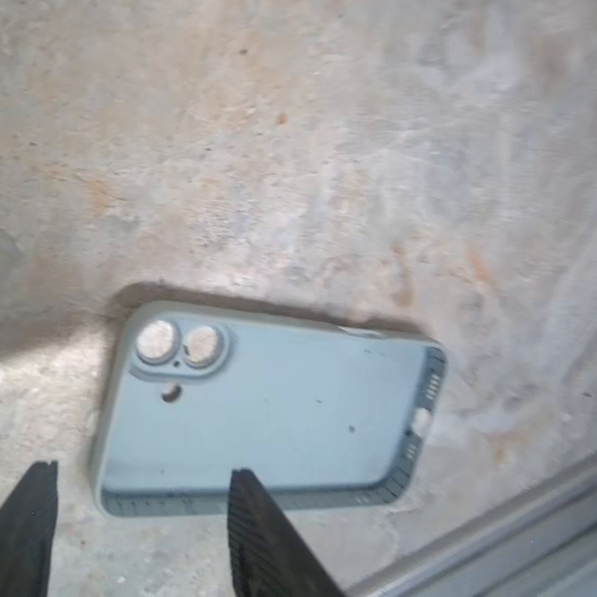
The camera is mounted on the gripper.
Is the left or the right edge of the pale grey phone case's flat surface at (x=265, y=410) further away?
the right edge
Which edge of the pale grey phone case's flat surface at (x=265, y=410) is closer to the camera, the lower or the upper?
the upper edge
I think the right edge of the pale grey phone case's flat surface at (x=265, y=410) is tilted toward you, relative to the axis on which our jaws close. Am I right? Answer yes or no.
no
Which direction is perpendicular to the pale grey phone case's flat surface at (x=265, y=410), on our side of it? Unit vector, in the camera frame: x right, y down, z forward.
x=0.59, y=0.33, z=-0.73
